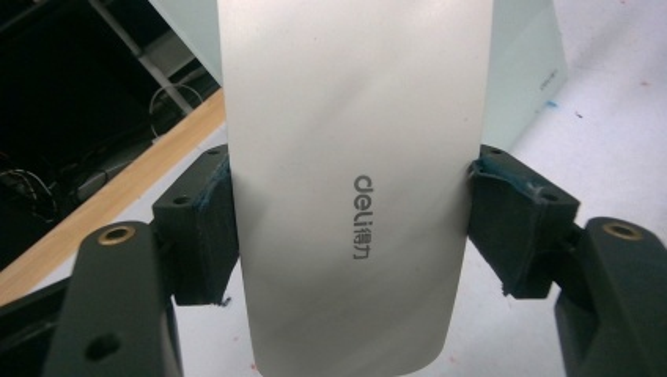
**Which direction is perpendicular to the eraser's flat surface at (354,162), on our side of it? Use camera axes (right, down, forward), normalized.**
[0.09, 0.29, -0.95]

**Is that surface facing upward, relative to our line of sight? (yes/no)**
no

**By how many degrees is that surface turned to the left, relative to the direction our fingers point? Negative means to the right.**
-5

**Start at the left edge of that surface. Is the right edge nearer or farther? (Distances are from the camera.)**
farther

